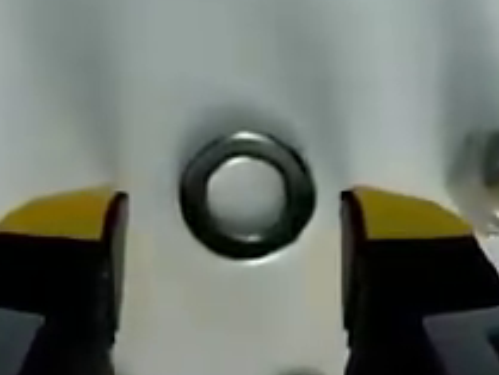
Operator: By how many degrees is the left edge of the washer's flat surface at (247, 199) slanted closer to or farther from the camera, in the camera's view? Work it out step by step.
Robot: Normal (right, down, forward): (0.02, 0.08, -1.00)
Result: 1 degree closer
